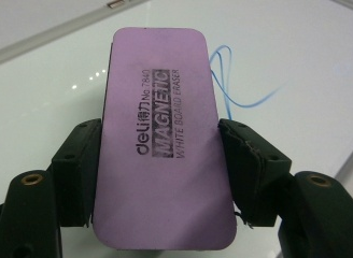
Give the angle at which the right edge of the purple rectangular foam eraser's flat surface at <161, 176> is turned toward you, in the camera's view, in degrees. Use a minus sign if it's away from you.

-7

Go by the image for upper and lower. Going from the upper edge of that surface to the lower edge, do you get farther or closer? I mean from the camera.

closer

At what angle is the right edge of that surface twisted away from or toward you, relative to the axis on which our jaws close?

1 degree away

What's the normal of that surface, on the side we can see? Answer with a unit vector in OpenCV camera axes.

x=0.17, y=-0.38, z=-0.91

